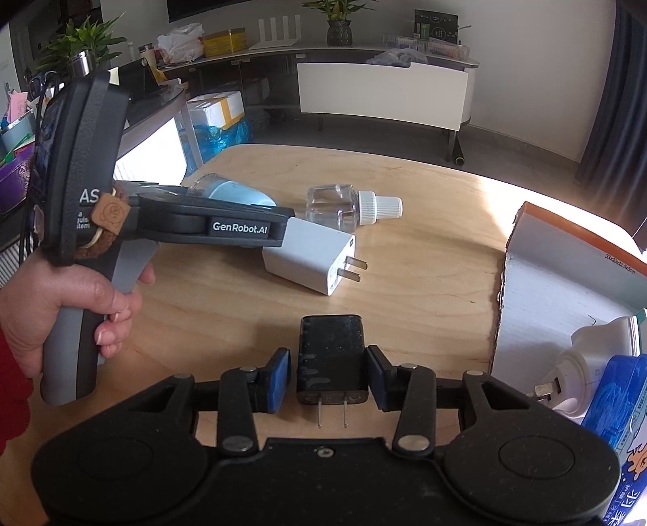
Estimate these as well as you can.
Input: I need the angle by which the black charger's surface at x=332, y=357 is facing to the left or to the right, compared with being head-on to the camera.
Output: 0°
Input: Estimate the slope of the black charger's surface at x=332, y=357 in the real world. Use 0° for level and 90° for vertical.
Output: 3°
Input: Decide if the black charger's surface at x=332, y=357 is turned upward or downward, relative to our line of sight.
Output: upward
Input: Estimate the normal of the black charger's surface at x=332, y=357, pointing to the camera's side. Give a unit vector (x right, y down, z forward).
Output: x=-0.03, y=-0.73, z=-0.68
